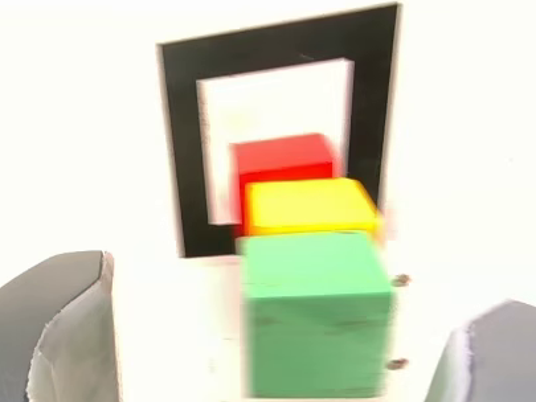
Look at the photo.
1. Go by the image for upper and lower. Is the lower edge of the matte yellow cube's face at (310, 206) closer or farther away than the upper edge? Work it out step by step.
Normal (right, down, forward): [-0.05, -0.90, -0.42]
Result: Closer
